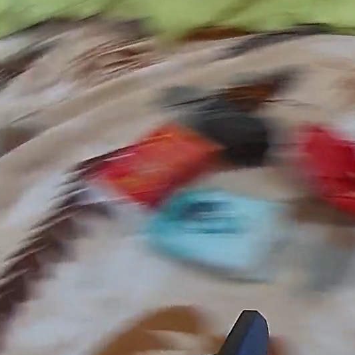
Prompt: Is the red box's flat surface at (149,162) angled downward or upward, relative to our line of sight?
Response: up

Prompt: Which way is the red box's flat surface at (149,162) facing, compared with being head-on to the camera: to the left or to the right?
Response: left

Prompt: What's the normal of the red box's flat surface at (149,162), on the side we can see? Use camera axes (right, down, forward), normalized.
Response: x=-0.15, y=-0.70, z=-0.70

